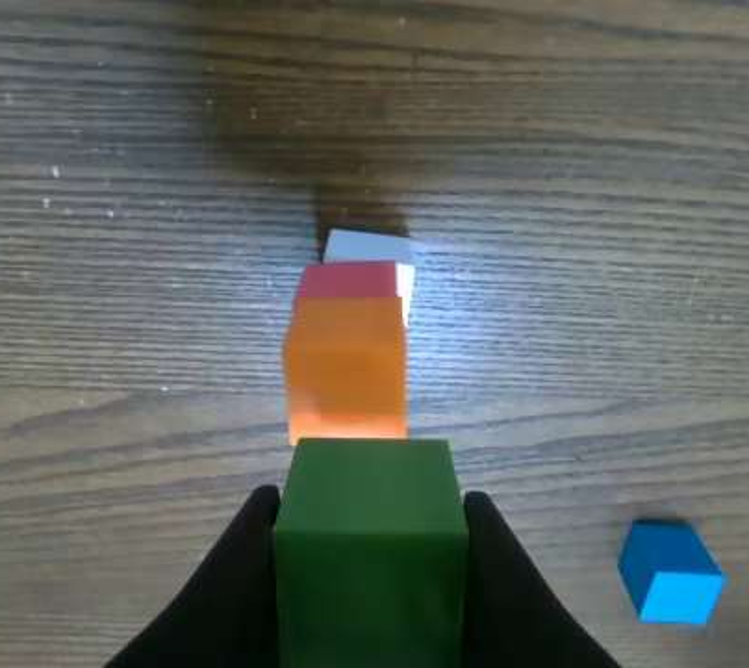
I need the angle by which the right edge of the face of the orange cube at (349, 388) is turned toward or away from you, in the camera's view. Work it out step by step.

Normal (right, down, forward): (-0.06, 0.34, -0.94)
Result: toward me by 6°

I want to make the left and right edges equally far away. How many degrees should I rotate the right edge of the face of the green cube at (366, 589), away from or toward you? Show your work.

Normal (right, down, forward): (0.00, 0.20, -0.98)
Result: turn it away from me by 1°

